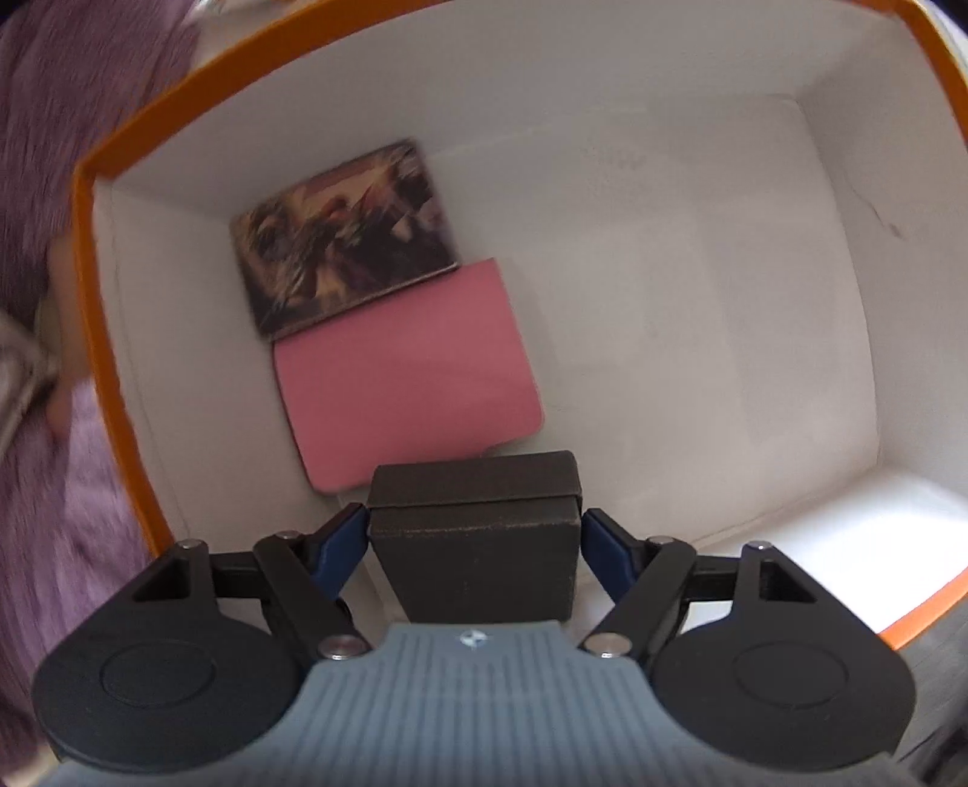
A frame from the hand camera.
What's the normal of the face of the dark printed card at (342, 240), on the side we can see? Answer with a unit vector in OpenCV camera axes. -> x=-0.02, y=0.15, z=-0.99
